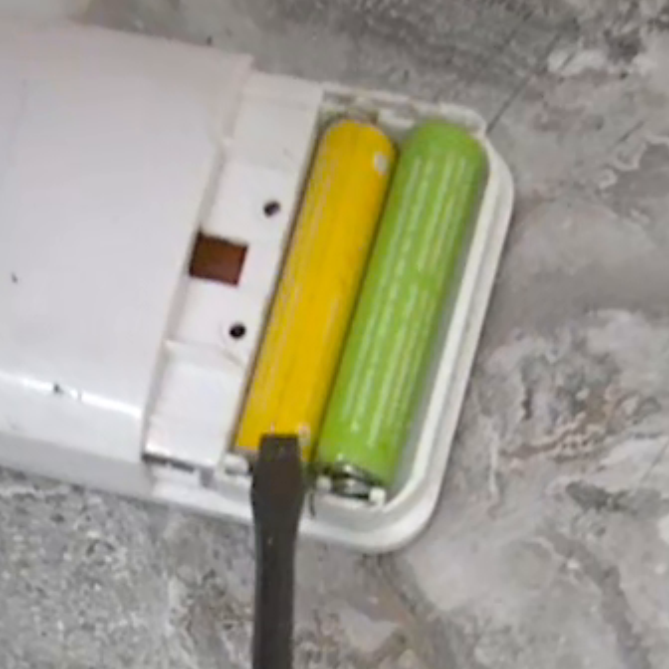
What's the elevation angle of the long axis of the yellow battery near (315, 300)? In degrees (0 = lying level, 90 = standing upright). 3°
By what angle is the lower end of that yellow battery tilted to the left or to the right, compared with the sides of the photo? 17° left
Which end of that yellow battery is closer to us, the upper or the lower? lower
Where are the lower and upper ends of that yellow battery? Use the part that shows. (265, 463) and (369, 122)
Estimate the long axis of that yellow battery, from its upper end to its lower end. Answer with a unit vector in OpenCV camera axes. (-0.29, 0.87, -0.41)
